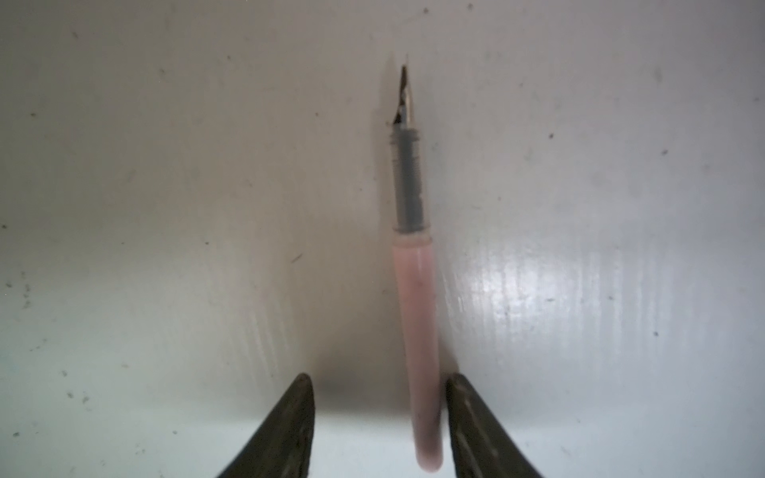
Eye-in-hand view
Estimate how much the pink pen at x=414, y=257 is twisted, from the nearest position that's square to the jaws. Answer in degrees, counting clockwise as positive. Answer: -6
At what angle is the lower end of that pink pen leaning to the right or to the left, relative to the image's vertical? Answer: Right by 4°
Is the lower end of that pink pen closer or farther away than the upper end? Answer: Farther away
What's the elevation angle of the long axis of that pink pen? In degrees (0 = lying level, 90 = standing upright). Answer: 2°
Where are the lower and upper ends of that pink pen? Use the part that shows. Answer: x=429, y=471 and x=400, y=66
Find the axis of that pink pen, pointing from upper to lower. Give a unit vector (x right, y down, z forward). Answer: (0.10, 0.97, 0.22)
